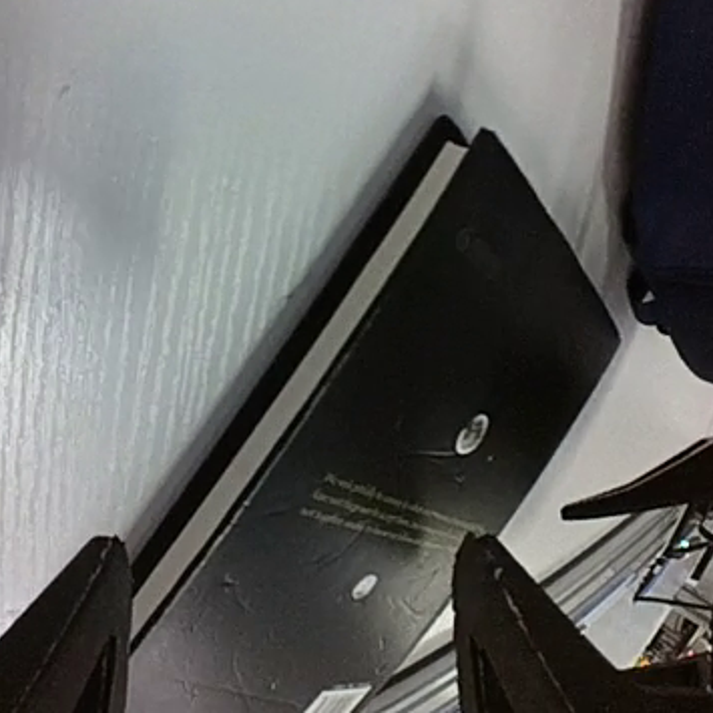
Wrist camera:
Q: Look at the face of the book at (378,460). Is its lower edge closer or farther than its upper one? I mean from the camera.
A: Farther
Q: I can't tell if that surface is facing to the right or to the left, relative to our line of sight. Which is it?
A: Right
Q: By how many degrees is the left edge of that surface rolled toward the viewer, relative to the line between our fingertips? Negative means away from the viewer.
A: 36
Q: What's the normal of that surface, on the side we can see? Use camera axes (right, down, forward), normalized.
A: x=0.63, y=0.44, z=-0.64
